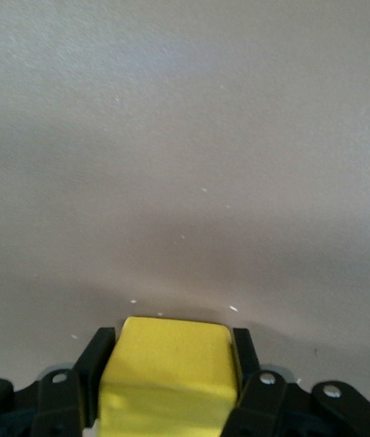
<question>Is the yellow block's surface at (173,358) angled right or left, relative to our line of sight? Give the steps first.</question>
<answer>Normal (right, down, forward): (0.11, -0.97, -0.21)
Result: right</answer>
